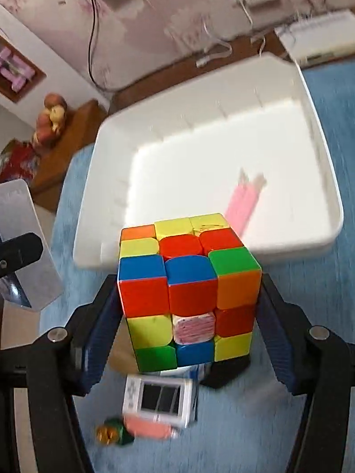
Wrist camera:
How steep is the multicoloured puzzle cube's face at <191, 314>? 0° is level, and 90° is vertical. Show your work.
Normal (right, down, forward): [0.08, 0.40, -0.91]
Up: [-0.51, -0.30, -0.80]
Result: 55°.
